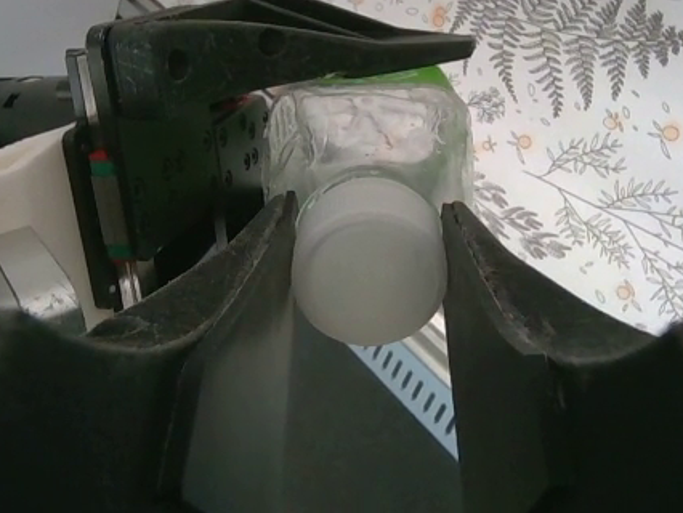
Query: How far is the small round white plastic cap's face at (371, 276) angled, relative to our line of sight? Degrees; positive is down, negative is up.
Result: 20
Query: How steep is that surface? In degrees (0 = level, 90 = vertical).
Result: 43°.
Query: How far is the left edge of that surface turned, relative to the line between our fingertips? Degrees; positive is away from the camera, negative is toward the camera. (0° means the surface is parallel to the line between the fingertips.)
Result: -3
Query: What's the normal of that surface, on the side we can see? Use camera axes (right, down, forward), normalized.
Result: (-0.02, 0.32, -0.95)
